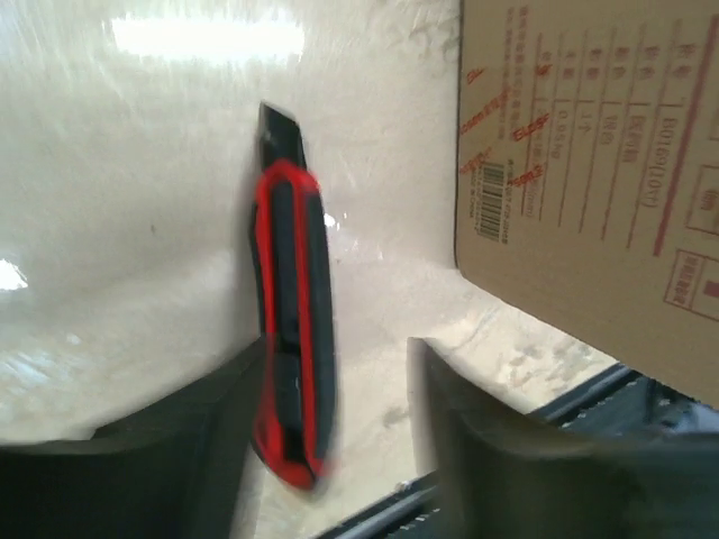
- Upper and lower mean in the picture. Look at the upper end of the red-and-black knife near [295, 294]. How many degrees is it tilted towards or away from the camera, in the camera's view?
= towards the camera by 8 degrees
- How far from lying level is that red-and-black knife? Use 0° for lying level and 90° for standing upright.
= 18 degrees
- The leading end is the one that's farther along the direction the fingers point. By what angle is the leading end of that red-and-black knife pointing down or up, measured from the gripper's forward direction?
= up by 46 degrees
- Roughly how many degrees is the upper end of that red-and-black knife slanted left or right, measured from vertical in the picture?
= left by 6 degrees
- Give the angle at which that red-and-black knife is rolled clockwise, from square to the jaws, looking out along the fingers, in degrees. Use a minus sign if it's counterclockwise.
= -7
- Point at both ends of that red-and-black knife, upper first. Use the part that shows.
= [276, 104] and [316, 489]
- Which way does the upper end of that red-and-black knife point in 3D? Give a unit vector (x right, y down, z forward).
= [-0.09, -0.99, -0.07]
